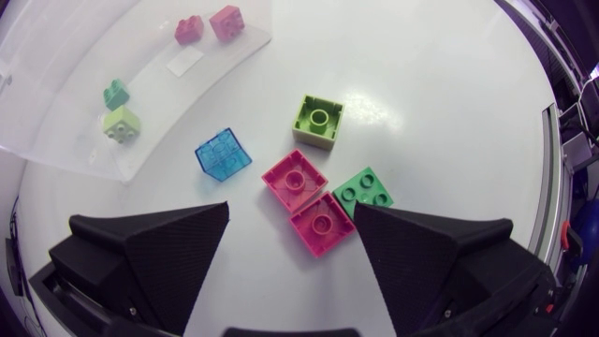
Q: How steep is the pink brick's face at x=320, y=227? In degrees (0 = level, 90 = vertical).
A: 2 degrees
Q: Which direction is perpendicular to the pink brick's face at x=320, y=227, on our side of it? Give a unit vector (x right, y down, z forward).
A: x=-0.01, y=-0.29, z=-0.96
